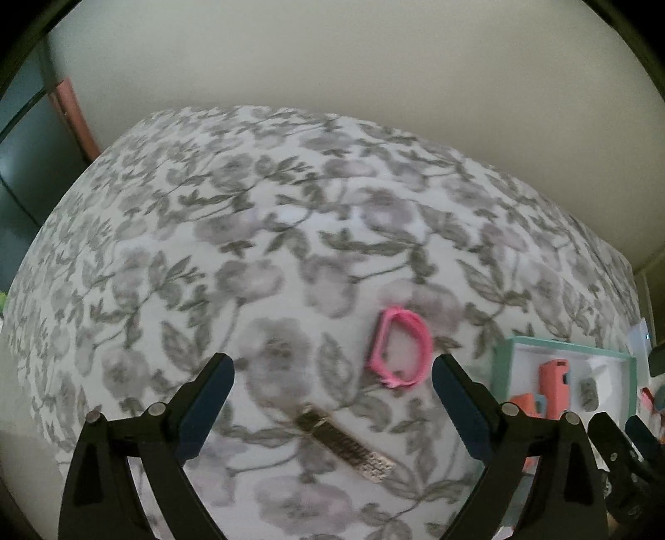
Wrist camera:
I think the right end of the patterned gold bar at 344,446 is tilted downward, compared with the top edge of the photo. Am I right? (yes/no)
yes
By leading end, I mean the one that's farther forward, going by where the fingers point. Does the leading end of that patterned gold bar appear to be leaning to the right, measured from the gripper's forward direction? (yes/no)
no
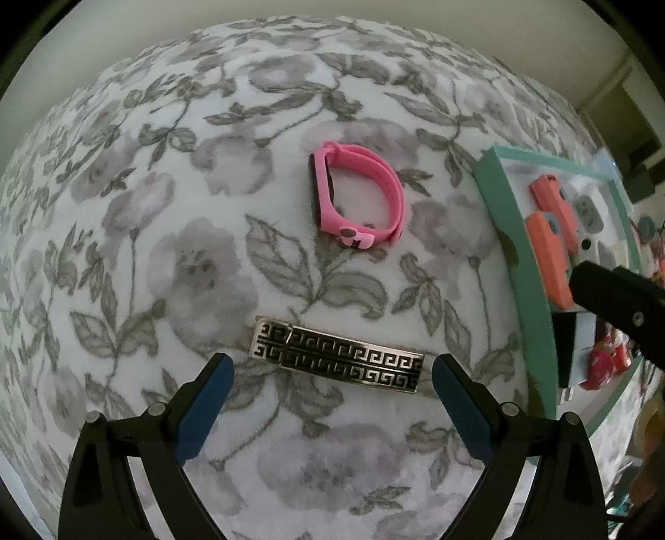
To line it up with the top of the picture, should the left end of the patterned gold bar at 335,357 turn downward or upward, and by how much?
turn it 14 deg downward
